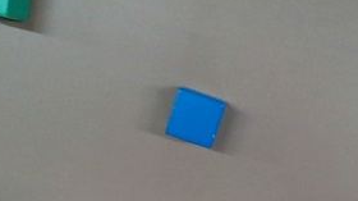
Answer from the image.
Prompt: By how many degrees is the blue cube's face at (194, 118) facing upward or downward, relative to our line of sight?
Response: 4° down

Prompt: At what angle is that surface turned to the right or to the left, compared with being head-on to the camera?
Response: 4° left

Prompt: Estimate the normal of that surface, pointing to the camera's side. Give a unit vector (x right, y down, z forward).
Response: (-0.10, 0.04, -0.99)

